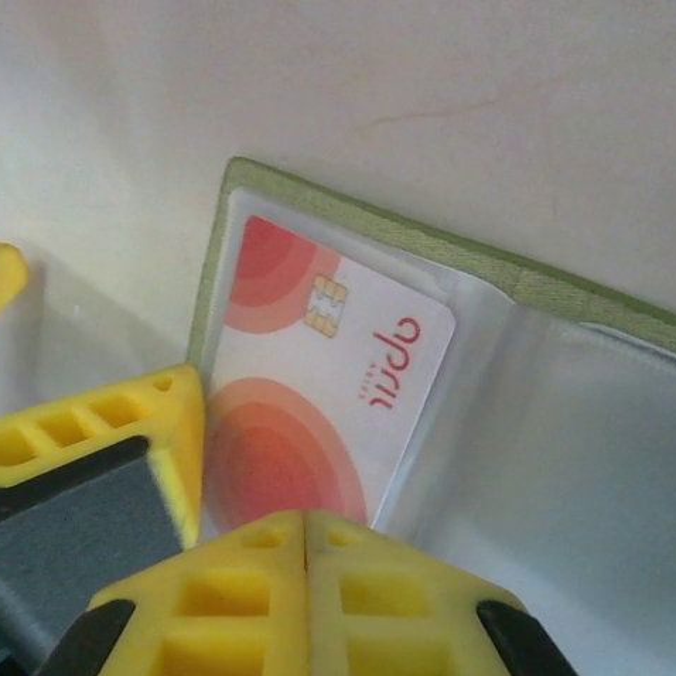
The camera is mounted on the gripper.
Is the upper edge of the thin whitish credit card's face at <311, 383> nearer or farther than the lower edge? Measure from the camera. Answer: Nearer
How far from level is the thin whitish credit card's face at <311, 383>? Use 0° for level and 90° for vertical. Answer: 1°
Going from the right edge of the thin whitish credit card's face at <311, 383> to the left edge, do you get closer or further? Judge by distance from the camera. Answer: Further
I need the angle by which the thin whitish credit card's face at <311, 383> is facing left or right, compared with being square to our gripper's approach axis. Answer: Left by 38°
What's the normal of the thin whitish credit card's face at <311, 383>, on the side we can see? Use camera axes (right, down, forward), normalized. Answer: x=-0.55, y=0.15, z=-0.82
